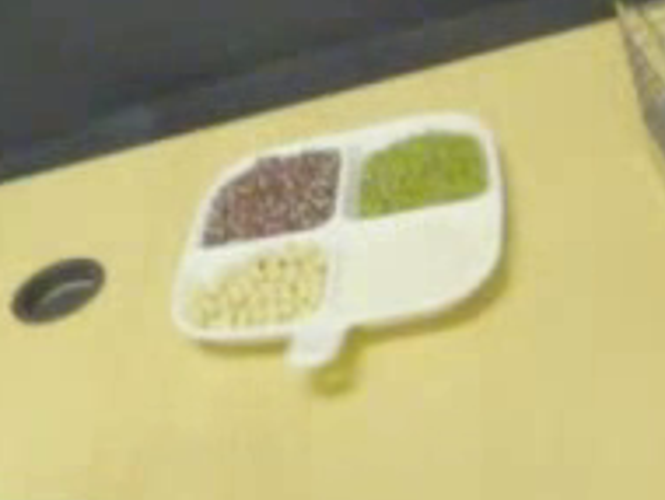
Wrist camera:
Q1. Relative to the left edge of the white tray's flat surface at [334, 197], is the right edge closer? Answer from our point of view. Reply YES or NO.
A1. YES

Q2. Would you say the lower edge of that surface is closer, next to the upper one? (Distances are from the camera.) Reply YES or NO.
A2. YES

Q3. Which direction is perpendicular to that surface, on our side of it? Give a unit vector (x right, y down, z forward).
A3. [-0.27, -0.77, -0.57]

